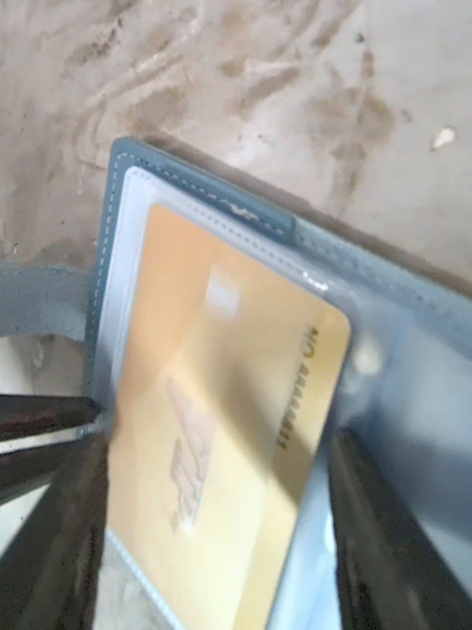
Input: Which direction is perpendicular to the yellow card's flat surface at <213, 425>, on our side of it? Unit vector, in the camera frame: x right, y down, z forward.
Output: x=-0.62, y=0.22, z=-0.75
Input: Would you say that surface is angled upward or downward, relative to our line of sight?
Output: Down
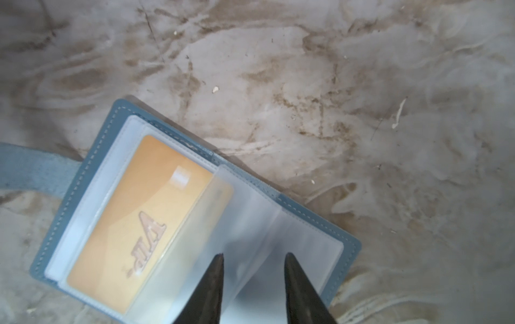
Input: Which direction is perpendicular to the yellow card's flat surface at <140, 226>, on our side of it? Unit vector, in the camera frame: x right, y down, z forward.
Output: x=0.07, y=0.06, z=-1.00
